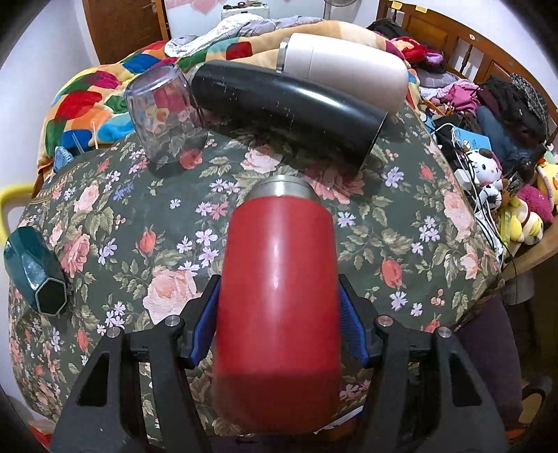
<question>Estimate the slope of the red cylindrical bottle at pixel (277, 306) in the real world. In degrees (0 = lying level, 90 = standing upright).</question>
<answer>9 deg.</answer>
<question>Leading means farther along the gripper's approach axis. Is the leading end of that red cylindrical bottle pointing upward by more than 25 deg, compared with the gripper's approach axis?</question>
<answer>Yes.</answer>
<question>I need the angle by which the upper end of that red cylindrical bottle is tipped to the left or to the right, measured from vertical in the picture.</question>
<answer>1 deg to the right.</answer>
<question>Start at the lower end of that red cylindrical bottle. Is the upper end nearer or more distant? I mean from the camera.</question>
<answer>More distant.</answer>
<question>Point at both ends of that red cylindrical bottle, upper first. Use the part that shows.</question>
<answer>(279, 175) and (276, 433)</answer>
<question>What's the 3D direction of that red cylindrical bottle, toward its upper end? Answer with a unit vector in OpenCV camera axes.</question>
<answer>[0.01, -0.83, 0.56]</answer>
